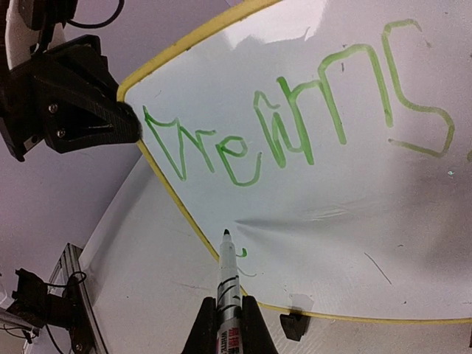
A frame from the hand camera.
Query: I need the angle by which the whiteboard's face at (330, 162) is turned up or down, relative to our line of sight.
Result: Down by 34 degrees.
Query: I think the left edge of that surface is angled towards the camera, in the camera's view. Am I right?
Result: Nope.
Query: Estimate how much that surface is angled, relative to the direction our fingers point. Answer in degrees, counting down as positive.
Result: 15
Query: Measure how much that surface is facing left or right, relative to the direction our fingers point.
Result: Left by 27 degrees.
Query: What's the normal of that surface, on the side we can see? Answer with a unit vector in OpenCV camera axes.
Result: x=-0.42, y=0.59, z=-0.69
